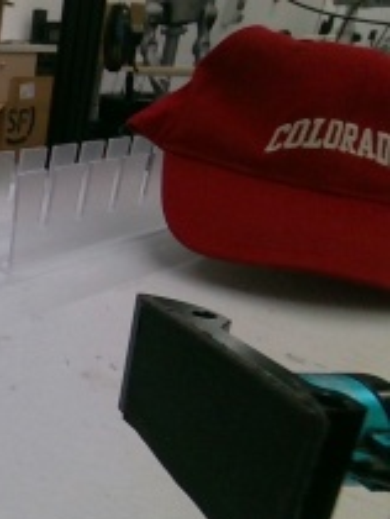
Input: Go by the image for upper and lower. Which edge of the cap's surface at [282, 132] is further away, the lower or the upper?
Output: Upper.
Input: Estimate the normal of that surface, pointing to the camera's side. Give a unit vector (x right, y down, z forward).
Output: [0.04, -0.12, -0.99]
